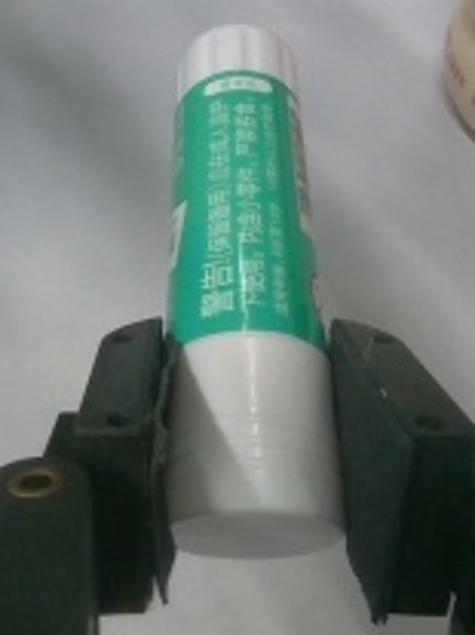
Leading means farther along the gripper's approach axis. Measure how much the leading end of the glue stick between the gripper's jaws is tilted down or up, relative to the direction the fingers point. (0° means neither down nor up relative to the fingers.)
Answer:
up by 44 deg
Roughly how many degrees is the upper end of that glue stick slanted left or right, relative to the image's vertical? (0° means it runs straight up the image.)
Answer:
left by 3 deg
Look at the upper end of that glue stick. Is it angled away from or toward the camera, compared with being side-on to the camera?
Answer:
away
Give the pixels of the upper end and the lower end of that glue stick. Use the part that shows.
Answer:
(231, 26) and (259, 556)
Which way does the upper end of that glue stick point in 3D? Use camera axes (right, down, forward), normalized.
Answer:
(-0.04, -0.86, 0.51)
